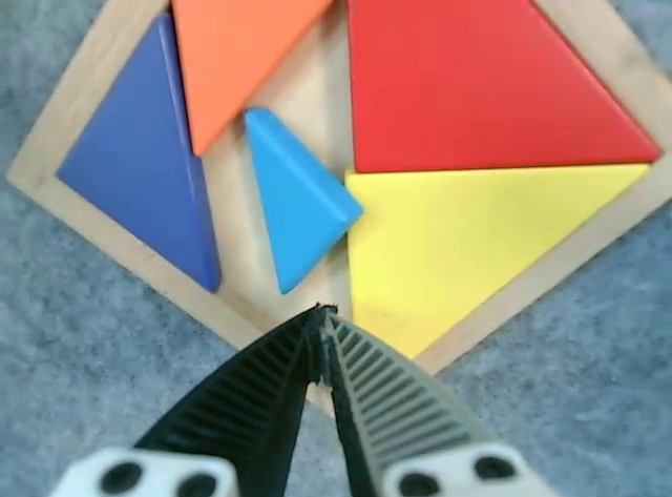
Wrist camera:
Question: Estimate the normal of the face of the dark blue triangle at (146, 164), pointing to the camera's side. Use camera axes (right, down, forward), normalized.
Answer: (-0.08, 0.42, -0.91)

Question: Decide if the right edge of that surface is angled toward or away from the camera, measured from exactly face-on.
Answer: Toward.

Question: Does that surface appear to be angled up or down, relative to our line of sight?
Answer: Down.

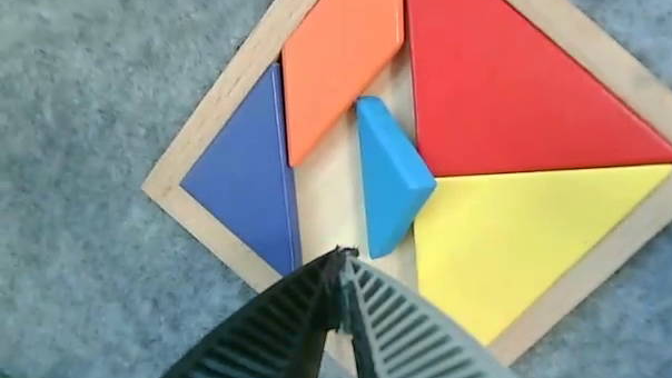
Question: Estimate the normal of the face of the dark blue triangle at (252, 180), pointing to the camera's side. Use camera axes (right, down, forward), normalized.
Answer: (-0.23, 0.18, -0.96)

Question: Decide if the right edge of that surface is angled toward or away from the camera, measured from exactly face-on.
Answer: Toward.

